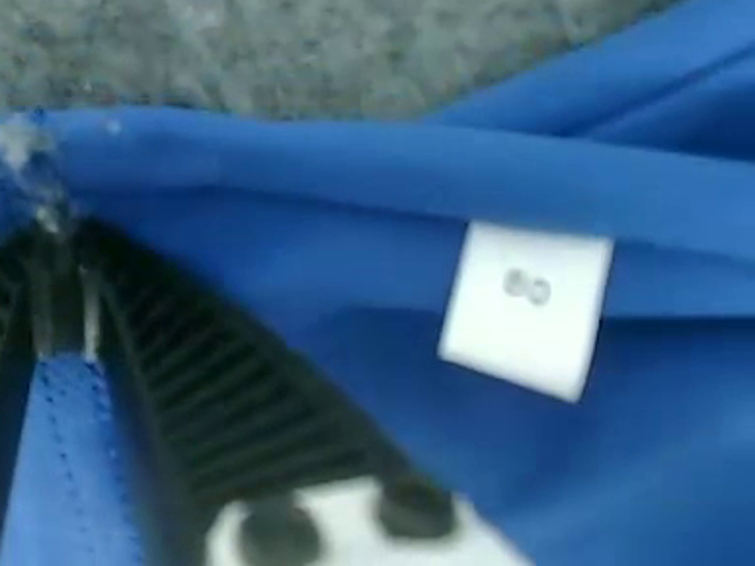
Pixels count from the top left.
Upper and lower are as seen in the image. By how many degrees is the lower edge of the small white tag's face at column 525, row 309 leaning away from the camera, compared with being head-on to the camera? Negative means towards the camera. 21
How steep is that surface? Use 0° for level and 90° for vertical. 11 deg
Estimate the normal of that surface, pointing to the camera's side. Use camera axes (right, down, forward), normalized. x=0.03, y=0.34, z=-0.94
